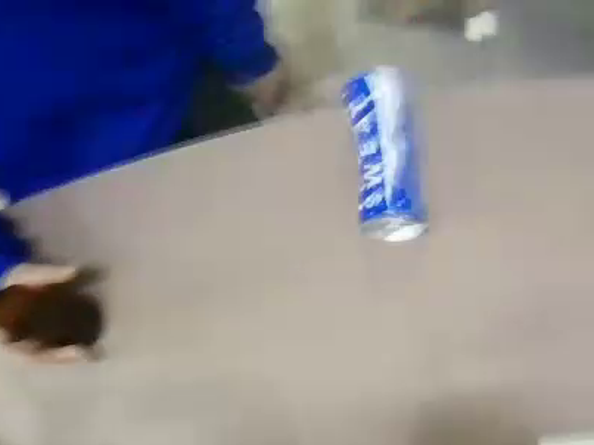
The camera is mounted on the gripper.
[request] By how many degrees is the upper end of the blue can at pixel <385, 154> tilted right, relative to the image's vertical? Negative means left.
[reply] -8
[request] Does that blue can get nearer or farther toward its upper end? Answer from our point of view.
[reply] Farther.
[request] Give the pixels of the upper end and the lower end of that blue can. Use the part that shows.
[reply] <371, 67> and <395, 241>
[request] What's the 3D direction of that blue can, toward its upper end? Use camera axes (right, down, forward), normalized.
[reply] (-0.05, -0.97, 0.25)
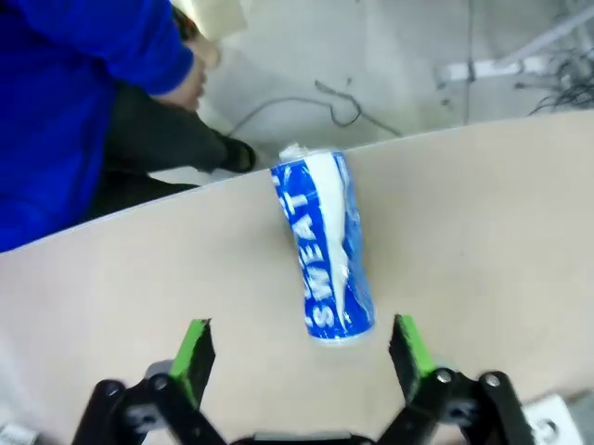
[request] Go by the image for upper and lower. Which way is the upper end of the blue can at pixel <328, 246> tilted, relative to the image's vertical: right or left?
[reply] Left.
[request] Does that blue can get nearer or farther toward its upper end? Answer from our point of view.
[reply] Nearer.
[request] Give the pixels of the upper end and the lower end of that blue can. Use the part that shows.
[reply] <311, 153> and <344, 340>
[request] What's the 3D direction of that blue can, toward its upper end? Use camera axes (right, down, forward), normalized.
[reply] (-0.19, -0.97, -0.13)
